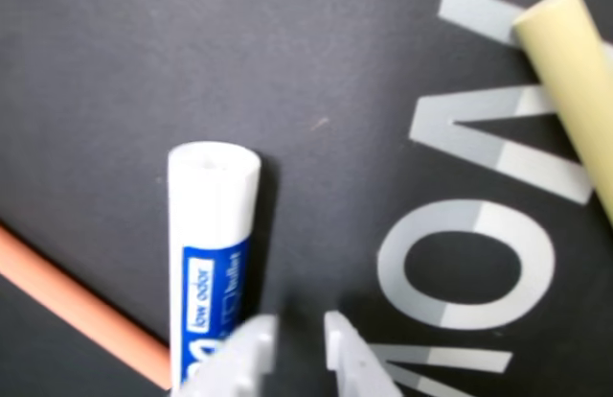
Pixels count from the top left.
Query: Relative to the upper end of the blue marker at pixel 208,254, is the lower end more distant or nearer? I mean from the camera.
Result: more distant
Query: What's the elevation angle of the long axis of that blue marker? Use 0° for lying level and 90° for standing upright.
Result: 2°
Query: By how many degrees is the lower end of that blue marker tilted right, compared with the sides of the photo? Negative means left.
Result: -4
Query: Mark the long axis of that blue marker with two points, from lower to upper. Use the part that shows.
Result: 198,388 and 216,142
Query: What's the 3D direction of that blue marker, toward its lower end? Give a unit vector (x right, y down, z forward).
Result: (-0.17, 0.89, 0.43)
